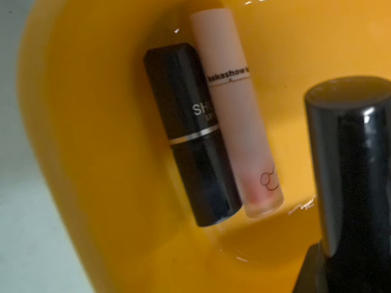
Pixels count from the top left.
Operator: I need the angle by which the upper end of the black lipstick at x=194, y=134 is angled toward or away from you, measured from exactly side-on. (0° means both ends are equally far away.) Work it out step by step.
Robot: Ends: upper x=168, y=44; lower x=219, y=222
Axis, lower to upper (right, down, forward): x=-0.29, y=-0.95, z=-0.10
Result: 4° toward
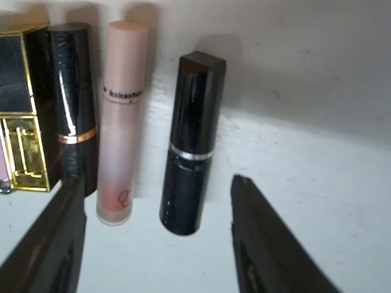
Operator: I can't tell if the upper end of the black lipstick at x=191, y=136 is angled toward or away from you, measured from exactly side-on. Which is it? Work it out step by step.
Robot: Ends: upper x=203, y=52; lower x=178, y=235
Axis, lower to upper (right, down, forward): x=0.15, y=-0.82, z=-0.56
Result: toward
